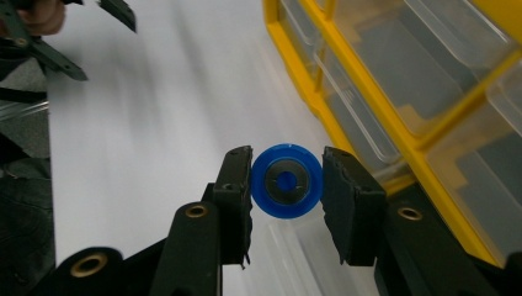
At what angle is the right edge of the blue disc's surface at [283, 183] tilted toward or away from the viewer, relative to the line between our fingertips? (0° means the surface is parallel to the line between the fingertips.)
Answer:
toward by 2°
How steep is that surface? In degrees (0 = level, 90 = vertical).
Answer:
18°
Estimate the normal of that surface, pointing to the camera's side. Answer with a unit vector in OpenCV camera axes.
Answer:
[-0.03, -0.12, -0.99]
